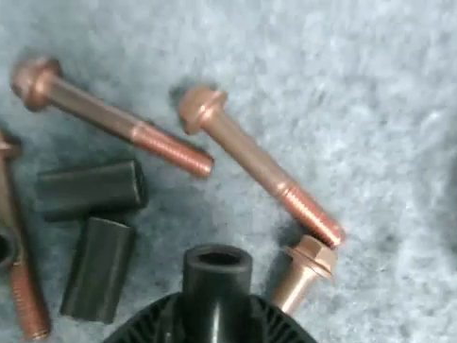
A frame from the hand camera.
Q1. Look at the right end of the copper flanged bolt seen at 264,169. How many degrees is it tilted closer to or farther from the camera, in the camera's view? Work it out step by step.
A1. Ends: right 341,242; left 185,93
Axis, left to right (right, down, forward): x=0.72, y=0.69, z=-0.09
Result: 2 deg closer

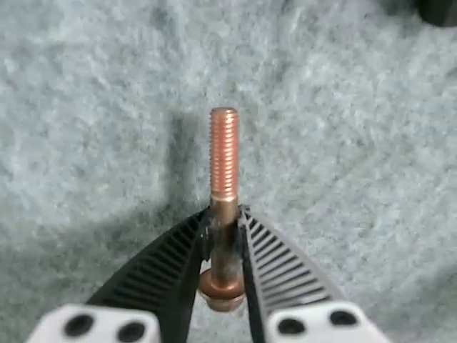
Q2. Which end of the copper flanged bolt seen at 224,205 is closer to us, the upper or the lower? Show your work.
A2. Ends: upper 223,107; lower 224,311
Axis, lower to upper (right, down, forward): x=0.00, y=-0.94, z=-0.34
Result: Upper

